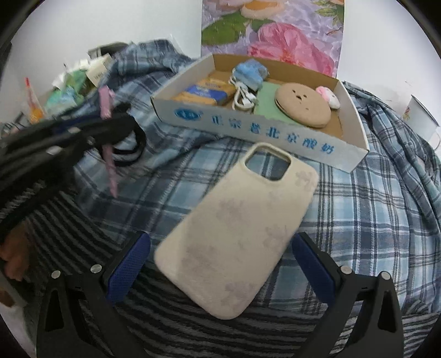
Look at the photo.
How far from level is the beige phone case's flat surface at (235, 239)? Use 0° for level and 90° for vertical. 3 deg
